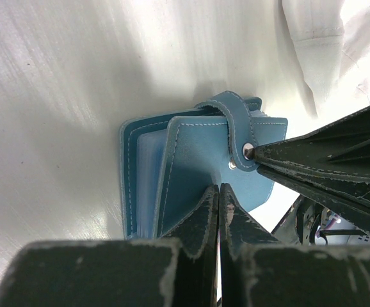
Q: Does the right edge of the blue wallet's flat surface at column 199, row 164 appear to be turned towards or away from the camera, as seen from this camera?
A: Away from the camera
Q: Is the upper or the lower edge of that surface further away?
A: The lower edge
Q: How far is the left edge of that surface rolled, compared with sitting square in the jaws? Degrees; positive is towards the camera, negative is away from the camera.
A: 49
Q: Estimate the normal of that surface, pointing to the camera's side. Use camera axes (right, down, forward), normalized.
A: [0.67, 0.31, -0.67]
